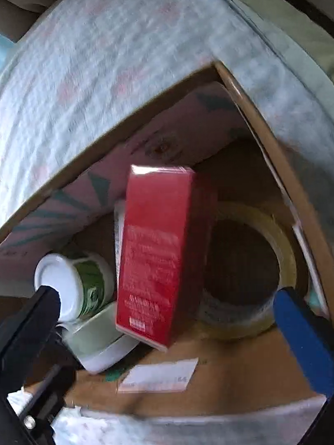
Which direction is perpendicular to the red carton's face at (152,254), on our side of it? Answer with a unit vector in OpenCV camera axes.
[-0.48, 0.04, -0.88]

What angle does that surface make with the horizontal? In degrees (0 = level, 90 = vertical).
2 degrees.

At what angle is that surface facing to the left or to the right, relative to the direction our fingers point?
30 degrees left.

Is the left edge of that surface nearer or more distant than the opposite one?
More distant.

